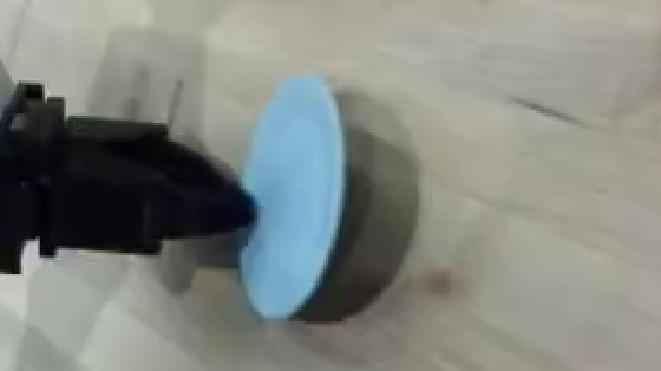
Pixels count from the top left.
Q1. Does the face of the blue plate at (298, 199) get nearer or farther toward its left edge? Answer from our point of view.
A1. farther

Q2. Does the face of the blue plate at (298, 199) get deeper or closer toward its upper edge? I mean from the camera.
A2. deeper

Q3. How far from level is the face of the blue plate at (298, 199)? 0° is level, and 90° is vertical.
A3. 29 degrees

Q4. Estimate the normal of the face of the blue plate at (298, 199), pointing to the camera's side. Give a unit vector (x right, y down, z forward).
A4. x=-0.88, y=-0.17, z=-0.44

